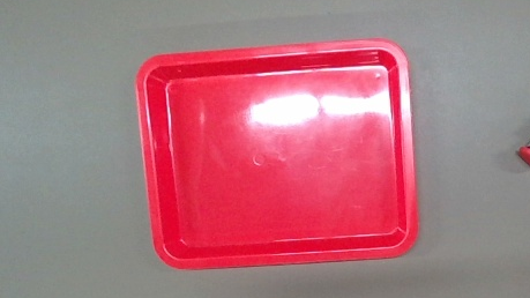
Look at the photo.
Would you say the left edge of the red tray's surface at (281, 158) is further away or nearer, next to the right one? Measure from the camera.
further away

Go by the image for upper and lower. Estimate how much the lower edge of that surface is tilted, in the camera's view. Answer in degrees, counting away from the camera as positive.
-1

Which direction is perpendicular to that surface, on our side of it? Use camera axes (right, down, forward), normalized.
x=-0.25, y=-0.04, z=-0.97

